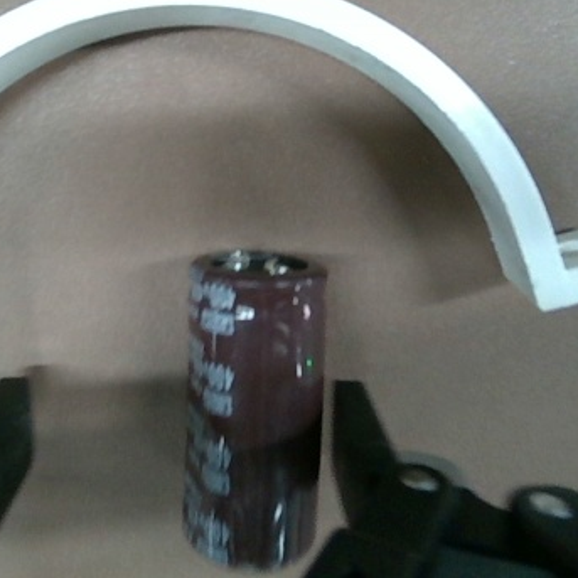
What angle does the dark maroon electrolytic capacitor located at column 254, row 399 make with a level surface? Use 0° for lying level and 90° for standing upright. 1°
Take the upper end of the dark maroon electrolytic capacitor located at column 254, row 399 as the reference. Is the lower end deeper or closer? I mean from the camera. deeper
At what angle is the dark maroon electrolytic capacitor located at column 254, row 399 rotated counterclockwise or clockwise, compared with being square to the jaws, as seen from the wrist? 5° clockwise
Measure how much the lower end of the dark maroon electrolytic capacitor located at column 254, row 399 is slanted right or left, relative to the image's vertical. 5° left
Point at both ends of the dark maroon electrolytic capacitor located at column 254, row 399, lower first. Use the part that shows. column 240, row 567 and column 266, row 251
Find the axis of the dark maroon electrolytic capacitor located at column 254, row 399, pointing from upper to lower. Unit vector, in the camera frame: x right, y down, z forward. (-0.09, 0.97, 0.23)
